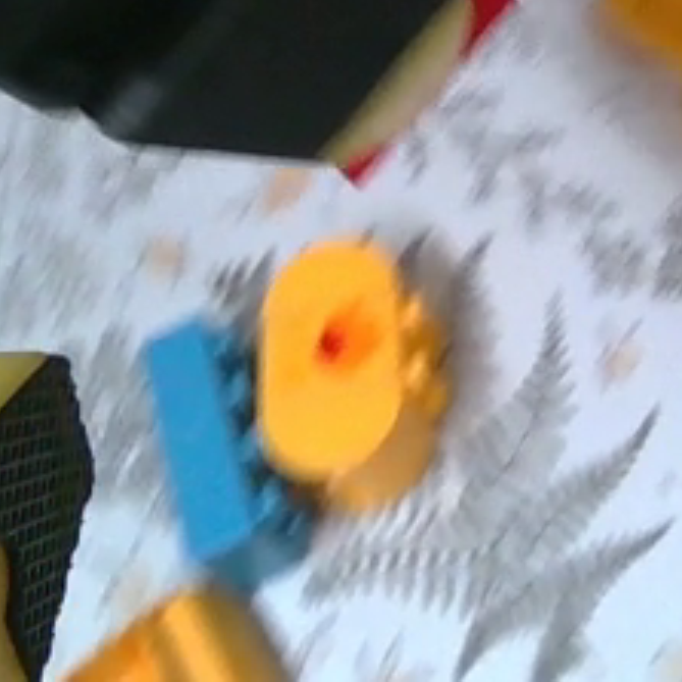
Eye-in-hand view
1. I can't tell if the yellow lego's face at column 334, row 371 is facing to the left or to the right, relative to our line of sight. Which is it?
Left.
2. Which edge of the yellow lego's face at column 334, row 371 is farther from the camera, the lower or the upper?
Upper.
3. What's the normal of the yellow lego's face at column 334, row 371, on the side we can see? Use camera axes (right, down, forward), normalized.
[-0.35, -0.37, -0.86]
